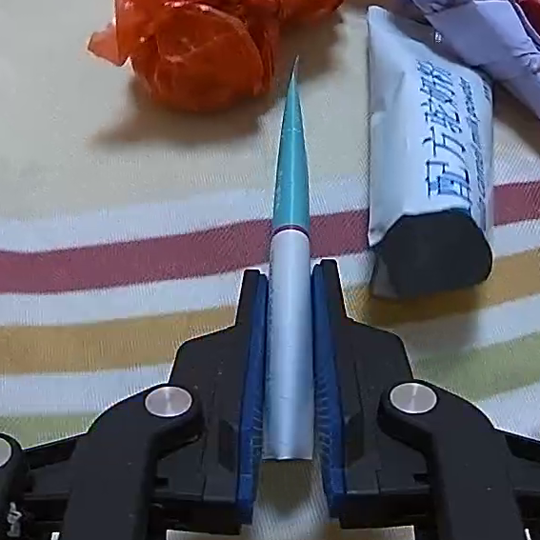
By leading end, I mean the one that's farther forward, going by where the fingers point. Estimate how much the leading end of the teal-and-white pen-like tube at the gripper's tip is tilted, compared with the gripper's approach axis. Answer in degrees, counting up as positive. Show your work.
Ends: upper 292,69; lower 289,459
Axis, lower to upper (right, down, forward): [0.03, -0.83, 0.55]
Fingers: [0.02, -0.47, 0.89]
Result: 29
